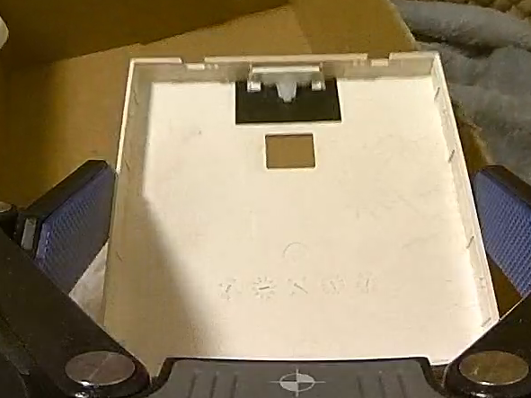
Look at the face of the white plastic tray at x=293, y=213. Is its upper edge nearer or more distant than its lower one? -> more distant
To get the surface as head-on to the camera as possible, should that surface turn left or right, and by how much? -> turn it right by 1°
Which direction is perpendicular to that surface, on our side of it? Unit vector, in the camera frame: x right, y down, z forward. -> (-0.05, -0.39, -0.92)
